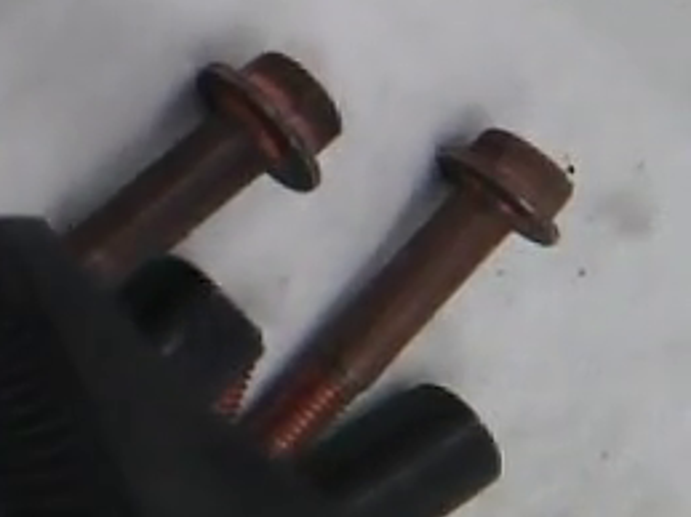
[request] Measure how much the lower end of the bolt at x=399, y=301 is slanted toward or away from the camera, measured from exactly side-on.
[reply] Toward by 6 degrees.
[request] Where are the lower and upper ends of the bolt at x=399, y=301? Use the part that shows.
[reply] x=262, y=446 and x=541, y=152
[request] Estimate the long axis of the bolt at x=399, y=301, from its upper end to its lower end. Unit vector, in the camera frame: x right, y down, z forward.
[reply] [-0.67, 0.74, -0.10]
